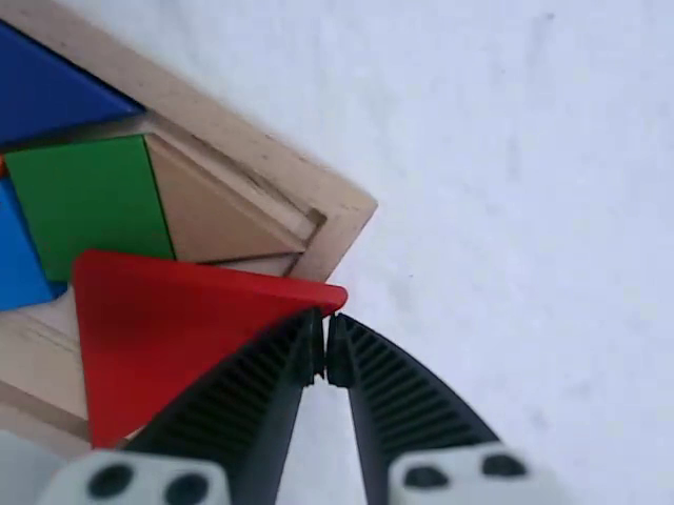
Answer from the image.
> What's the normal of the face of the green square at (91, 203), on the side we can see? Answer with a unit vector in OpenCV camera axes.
x=0.04, y=0.40, z=-0.91
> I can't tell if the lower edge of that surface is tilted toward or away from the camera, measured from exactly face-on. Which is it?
away
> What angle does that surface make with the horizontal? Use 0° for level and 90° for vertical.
2°
